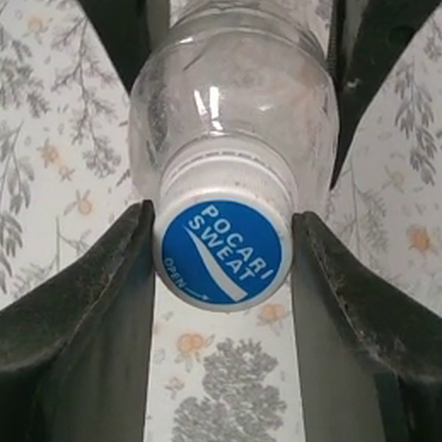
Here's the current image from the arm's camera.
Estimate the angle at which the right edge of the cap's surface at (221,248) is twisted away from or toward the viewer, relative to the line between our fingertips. 2 deg toward.
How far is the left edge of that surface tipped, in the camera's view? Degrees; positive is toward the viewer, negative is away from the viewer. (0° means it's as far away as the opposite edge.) -4
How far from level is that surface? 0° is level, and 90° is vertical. 44 deg.
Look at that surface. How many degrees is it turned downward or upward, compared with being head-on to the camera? 28 deg down.
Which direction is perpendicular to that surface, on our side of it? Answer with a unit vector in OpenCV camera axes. (-0.05, 0.44, -0.90)
